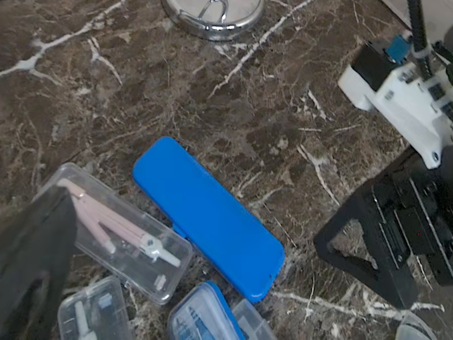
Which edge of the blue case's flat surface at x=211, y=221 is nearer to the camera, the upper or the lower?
lower
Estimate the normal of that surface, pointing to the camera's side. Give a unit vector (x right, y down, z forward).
[0.18, -0.37, -0.91]
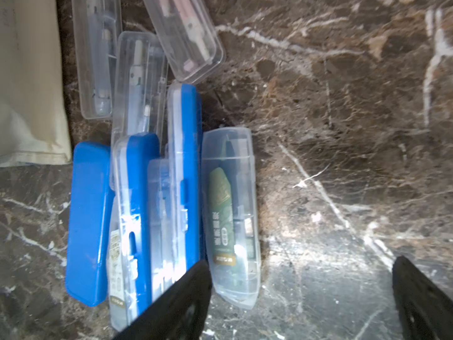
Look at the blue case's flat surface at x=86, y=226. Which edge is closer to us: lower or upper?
upper
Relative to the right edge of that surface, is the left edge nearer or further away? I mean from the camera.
further away
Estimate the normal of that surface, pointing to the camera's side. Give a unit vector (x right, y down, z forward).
[-0.53, 0.13, -0.83]
